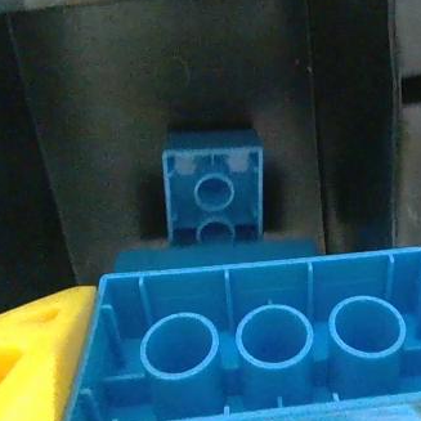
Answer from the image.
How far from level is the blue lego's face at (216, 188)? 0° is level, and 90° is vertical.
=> 2 deg.
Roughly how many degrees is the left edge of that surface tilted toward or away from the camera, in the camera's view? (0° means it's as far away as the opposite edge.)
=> Away from the camera by 1 deg.
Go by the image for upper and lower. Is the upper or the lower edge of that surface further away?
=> The lower edge.
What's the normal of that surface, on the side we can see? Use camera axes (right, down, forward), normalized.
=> (-0.02, 0.45, -0.89)
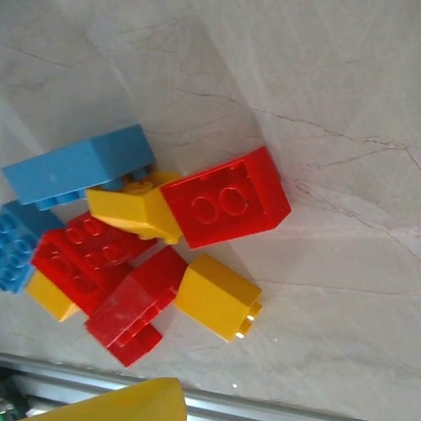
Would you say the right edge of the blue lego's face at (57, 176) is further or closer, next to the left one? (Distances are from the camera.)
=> Closer.
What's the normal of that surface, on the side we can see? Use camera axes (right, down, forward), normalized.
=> (-0.53, 0.36, -0.77)
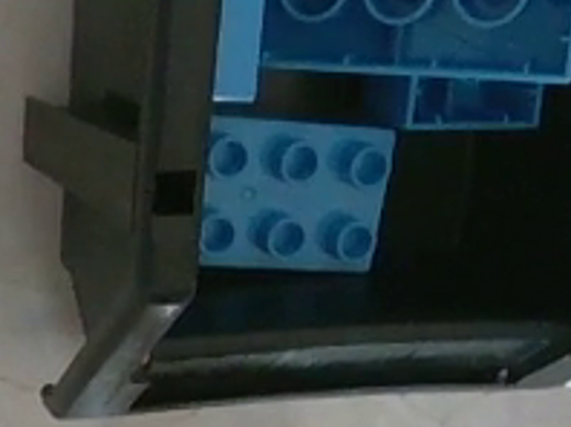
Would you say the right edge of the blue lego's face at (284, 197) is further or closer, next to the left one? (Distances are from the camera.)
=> Further.
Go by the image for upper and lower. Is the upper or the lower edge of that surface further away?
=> The lower edge.
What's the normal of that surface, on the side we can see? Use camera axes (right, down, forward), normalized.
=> (0.45, 0.19, -0.87)
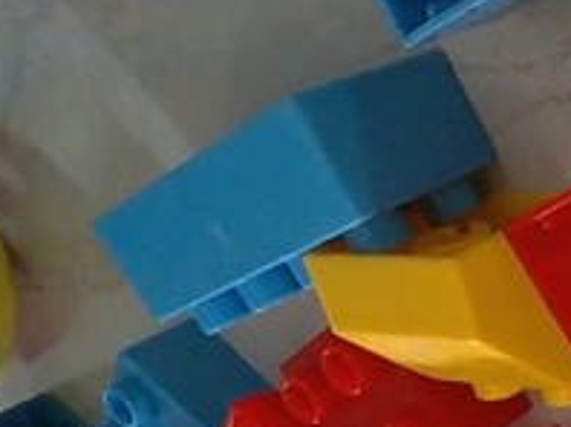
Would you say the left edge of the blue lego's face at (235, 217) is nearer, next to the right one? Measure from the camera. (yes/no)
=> No.
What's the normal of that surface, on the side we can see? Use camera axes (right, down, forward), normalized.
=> (-0.73, 0.34, -0.59)
